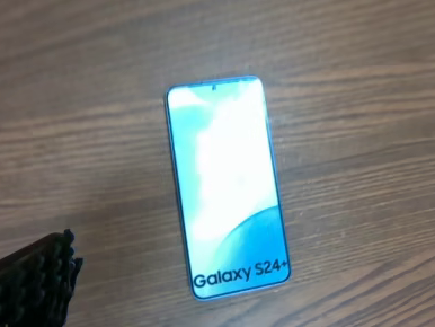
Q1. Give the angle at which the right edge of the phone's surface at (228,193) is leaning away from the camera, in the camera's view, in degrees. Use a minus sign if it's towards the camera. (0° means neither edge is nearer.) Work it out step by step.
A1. Normal (right, down, forward): [0.09, -0.06, -0.99]
Result: 7

